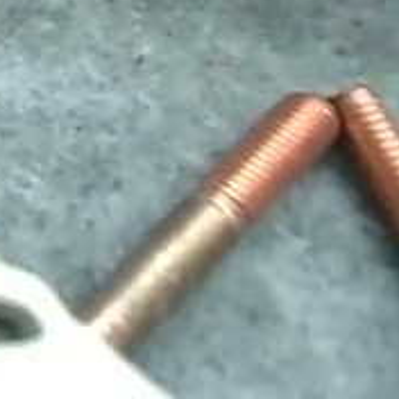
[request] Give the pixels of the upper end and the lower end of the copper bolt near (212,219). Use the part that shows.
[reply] (324,98) and (102,338)
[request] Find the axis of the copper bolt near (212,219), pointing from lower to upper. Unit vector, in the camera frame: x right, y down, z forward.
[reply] (0.60, -0.66, 0.46)
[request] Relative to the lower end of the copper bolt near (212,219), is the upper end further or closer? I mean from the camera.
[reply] further
